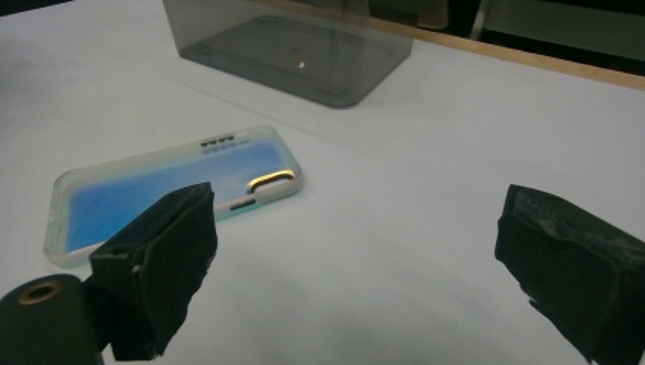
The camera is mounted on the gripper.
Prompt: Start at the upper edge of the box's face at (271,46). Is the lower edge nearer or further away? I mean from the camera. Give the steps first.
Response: Normal (right, down, forward): [-0.53, 0.58, -0.63]
Result: further away

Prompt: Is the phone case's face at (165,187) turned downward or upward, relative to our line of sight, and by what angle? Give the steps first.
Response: Normal (right, down, forward): [0.00, -0.73, -0.68]
Result: up by 49 degrees

